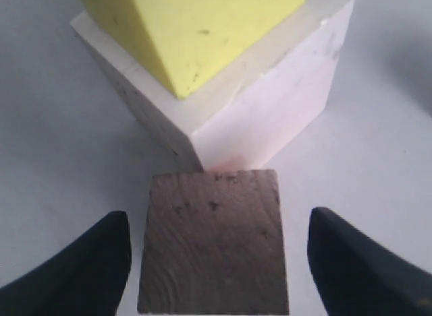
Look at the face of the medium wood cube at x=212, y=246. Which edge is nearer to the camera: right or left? right
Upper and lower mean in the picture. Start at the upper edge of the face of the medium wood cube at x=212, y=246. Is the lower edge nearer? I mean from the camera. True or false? true
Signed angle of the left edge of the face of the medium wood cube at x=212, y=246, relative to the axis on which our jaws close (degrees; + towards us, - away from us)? -11
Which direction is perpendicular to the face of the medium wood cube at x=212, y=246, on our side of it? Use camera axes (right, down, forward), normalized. (-0.16, -0.43, -0.89)
